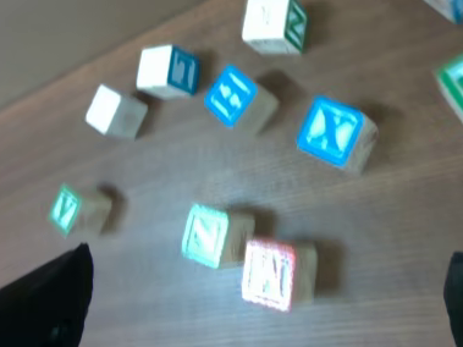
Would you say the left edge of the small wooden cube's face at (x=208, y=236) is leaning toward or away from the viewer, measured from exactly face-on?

away from the viewer

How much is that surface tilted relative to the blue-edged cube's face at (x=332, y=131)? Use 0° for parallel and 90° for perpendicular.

2 deg

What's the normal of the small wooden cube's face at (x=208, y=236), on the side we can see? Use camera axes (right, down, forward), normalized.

x=-0.54, y=-0.16, z=-0.83

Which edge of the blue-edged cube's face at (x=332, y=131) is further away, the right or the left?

the left edge

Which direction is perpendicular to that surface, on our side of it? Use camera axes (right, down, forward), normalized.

x=-0.54, y=-0.13, z=-0.83

